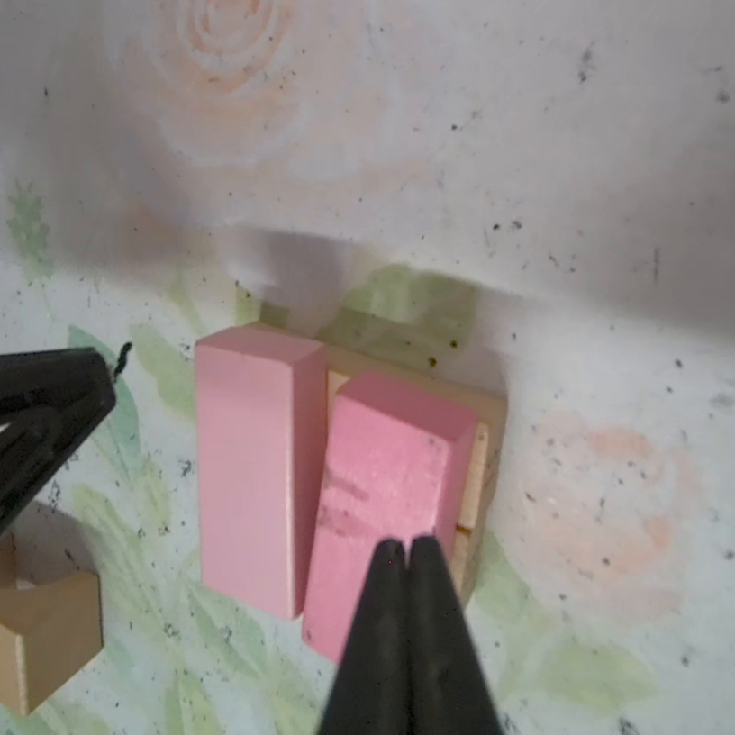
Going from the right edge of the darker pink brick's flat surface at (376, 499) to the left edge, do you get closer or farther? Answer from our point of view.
Farther
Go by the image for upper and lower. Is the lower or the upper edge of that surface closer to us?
Upper
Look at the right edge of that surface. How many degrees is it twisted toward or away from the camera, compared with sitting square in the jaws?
Toward by 26 deg
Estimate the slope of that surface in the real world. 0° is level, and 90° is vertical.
1 deg
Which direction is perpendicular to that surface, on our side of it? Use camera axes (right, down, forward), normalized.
x=-0.49, y=0.29, z=-0.82
